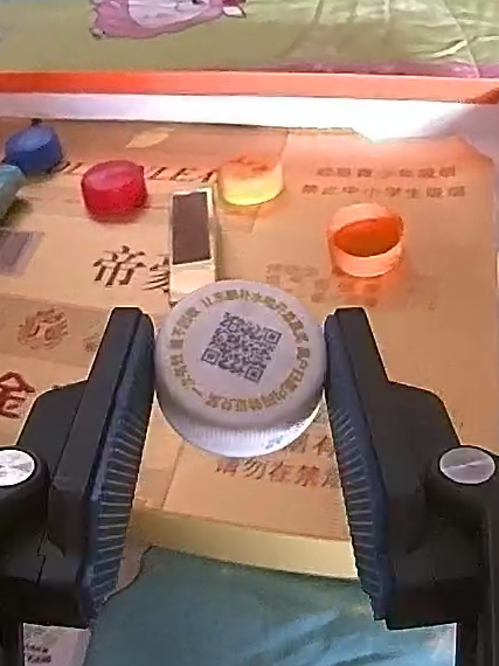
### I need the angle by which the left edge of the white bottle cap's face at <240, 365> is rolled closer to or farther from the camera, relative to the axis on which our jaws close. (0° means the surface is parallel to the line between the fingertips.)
1 degree closer

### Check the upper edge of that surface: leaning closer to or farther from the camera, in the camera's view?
farther

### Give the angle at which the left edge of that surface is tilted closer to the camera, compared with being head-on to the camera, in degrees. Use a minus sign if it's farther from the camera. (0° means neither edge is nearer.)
1

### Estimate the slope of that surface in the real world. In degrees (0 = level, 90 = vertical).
16 degrees

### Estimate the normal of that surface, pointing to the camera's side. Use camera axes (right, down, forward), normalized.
(0.03, -0.43, -0.90)

